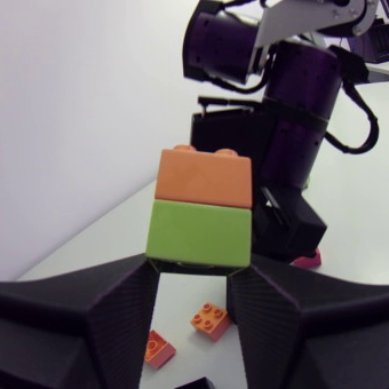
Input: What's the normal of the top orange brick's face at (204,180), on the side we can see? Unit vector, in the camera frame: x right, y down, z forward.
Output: (0.05, -0.28, -0.96)
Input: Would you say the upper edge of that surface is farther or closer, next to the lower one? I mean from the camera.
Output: Farther.
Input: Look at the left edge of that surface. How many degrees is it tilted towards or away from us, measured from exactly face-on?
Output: 5° towards.
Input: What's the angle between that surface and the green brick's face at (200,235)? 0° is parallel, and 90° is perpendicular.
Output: 2°.
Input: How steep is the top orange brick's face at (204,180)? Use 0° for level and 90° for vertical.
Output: 52°.
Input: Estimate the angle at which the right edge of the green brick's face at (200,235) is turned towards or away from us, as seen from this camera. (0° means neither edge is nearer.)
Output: 3° away.
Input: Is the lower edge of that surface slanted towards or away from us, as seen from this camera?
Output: Towards.
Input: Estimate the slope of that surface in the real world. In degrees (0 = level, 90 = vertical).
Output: 49°.
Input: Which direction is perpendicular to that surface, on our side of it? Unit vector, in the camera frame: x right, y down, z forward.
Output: (0.03, -0.32, -0.95)
